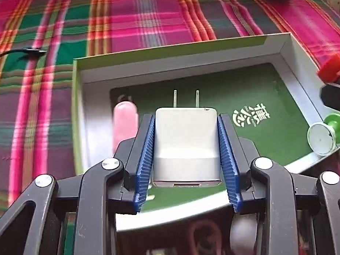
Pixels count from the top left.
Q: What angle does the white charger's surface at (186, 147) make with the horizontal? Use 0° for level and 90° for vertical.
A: 7 degrees.
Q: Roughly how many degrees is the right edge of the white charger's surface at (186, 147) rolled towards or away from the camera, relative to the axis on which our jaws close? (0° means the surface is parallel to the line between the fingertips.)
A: 2 degrees away.
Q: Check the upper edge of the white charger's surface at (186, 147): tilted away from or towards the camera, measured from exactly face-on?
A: Away.
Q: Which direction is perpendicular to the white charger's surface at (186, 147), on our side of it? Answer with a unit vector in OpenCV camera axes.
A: (-0.01, -0.37, -0.93)
